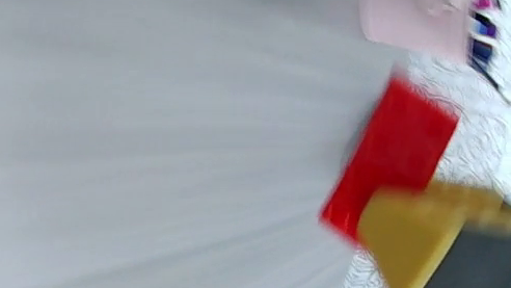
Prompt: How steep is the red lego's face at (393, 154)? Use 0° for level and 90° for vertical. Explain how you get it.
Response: Normal (right, down, forward): x=-0.16, y=0.07, z=-0.98
Up: x=0.82, y=0.29, z=-0.50
Result: 68 deg

